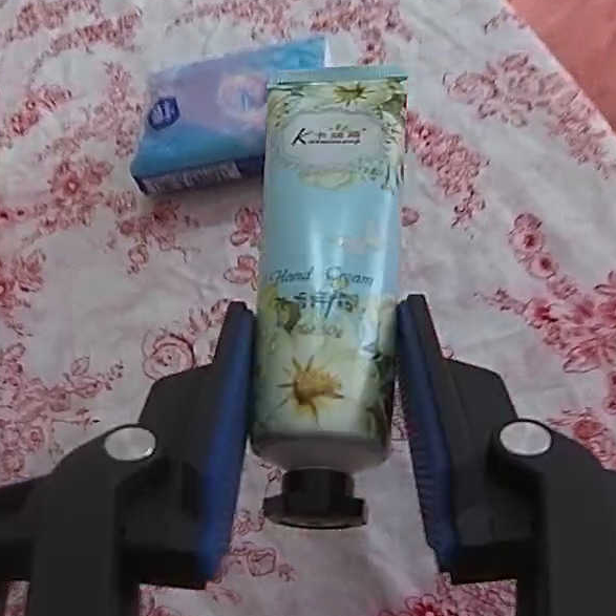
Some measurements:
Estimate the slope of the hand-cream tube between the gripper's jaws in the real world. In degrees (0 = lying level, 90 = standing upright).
1°
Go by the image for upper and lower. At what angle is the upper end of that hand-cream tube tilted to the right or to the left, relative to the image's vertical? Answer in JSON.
{"direction": "right", "degrees": 4}
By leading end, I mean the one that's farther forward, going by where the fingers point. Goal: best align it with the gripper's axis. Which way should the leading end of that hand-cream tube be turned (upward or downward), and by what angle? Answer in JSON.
{"turn": "down", "degrees": 33}
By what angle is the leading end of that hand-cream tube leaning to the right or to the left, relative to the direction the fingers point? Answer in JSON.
{"direction": "right", "degrees": 4}
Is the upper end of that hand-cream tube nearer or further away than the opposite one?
further away
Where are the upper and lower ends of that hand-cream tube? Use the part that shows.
344,63 and 310,528
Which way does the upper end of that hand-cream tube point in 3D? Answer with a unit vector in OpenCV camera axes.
(0.08, -0.87, 0.49)
